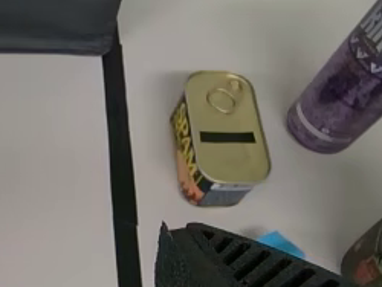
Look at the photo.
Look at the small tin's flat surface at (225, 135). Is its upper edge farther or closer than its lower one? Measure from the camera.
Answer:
Farther
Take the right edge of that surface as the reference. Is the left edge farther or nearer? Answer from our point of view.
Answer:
Nearer
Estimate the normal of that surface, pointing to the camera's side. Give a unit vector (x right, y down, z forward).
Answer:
[0.28, -0.51, -0.81]
